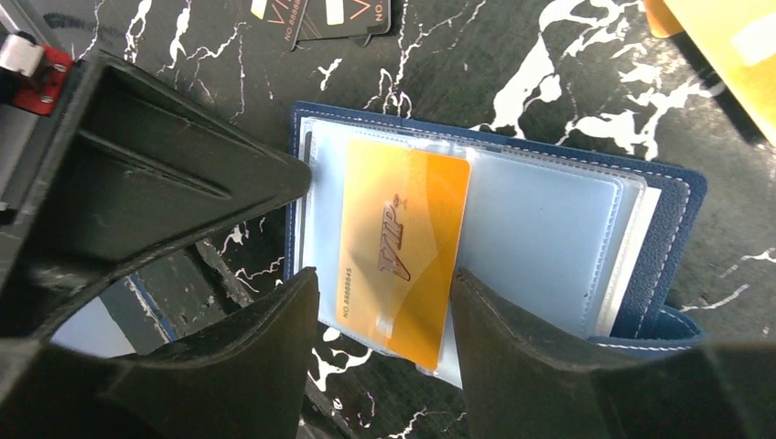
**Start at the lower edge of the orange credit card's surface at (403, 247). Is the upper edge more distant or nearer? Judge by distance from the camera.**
nearer

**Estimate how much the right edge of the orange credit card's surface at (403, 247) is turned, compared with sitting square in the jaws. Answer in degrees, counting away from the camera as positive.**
-32

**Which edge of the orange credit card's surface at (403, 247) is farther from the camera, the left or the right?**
left

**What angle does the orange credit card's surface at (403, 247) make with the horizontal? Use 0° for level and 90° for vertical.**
3 degrees

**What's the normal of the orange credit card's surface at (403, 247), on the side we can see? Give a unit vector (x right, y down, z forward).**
(-0.52, 0.16, -0.84)

